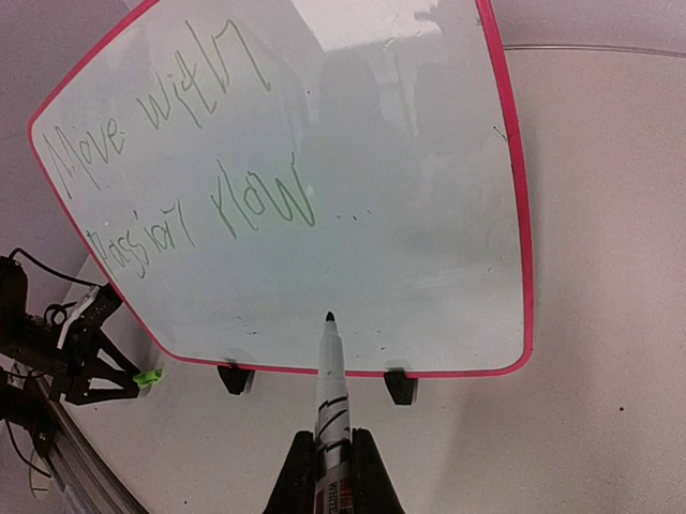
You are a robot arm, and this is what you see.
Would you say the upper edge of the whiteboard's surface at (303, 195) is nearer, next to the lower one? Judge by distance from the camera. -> yes
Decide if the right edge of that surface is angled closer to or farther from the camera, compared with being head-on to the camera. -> closer
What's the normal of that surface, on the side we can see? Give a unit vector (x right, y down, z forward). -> x=-0.29, y=0.60, z=-0.74
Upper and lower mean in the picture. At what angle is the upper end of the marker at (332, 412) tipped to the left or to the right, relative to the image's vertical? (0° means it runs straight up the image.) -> left by 1 degree
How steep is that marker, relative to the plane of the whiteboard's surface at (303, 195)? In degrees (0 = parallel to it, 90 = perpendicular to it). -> 67 degrees
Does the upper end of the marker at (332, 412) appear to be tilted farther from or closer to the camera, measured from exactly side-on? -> farther
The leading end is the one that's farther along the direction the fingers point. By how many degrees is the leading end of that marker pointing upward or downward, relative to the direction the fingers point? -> down by 1 degree
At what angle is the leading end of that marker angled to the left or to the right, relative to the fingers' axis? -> left by 1 degree
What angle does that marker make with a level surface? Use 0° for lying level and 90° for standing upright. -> 26 degrees
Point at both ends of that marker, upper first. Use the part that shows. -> (330, 312) and (335, 513)
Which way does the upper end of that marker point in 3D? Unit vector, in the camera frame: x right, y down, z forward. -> x=-0.04, y=-0.43, z=0.90
